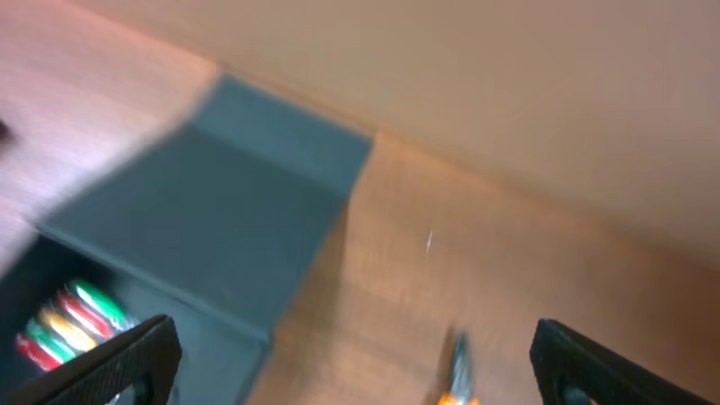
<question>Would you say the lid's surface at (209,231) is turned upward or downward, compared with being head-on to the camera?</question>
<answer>upward</answer>
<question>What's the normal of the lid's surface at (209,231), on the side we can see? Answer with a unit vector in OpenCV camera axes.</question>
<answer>x=0.32, y=-0.68, z=-0.66</answer>
